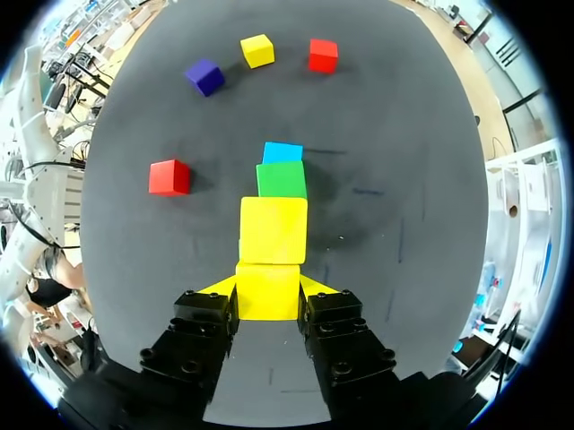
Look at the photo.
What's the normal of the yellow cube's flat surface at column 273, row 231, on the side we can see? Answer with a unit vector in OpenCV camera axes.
(0.04, 0.00, -1.00)
